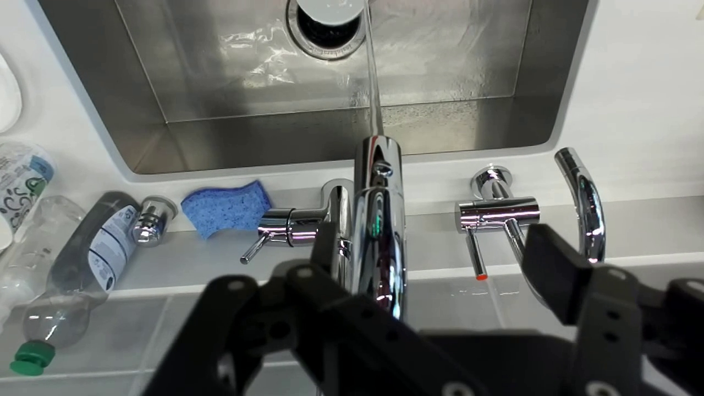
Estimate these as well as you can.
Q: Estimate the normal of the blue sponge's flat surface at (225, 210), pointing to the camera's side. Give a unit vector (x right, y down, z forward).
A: x=0.09, y=0.59, z=-0.80
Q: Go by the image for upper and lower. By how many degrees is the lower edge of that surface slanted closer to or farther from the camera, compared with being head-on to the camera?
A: 38 degrees farther
